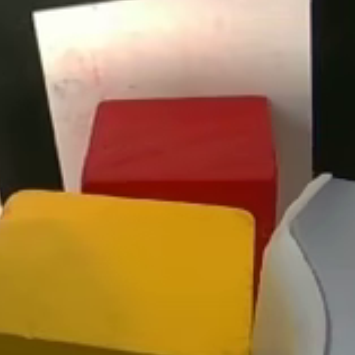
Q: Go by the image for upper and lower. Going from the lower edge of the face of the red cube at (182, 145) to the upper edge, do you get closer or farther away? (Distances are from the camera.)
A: farther away
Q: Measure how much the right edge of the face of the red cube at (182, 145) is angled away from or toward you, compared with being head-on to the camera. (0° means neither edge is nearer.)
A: toward by 1°
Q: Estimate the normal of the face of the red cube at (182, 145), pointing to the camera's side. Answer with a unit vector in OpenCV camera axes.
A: x=0.00, y=-0.87, z=-0.49
